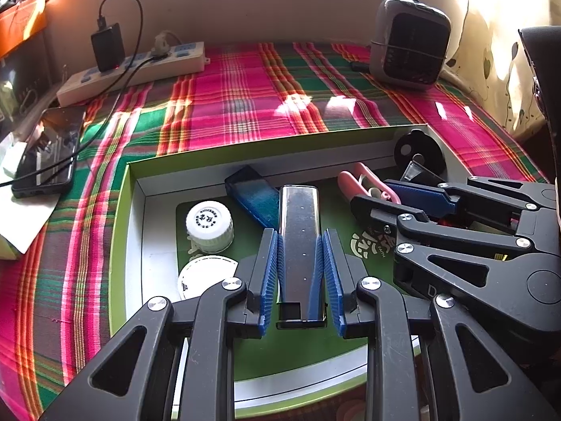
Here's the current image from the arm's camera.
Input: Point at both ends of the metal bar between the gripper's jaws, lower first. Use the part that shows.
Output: (302, 328) and (297, 184)
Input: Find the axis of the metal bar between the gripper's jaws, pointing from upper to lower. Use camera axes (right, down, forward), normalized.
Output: x=-0.03, y=0.78, z=-0.63
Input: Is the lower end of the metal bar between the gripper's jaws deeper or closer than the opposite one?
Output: Closer.
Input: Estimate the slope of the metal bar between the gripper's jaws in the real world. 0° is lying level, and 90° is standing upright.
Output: 4°.
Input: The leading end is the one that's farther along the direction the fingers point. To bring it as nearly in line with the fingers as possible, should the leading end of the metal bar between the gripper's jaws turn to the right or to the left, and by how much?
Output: Turn it 1° right.
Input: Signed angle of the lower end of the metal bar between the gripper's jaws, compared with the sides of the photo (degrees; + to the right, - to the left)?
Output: 2
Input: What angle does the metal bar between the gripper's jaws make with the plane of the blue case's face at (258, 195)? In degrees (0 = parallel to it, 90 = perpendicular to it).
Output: 7°.
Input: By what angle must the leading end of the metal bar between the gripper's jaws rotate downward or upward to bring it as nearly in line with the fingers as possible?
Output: Turn it 27° down.
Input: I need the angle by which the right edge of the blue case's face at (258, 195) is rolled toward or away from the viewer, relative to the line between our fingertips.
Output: 4° away.
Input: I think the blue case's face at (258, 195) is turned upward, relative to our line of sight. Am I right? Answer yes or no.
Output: Yes.
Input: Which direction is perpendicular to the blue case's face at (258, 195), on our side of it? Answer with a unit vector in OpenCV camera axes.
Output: x=0.03, y=-0.53, z=-0.85
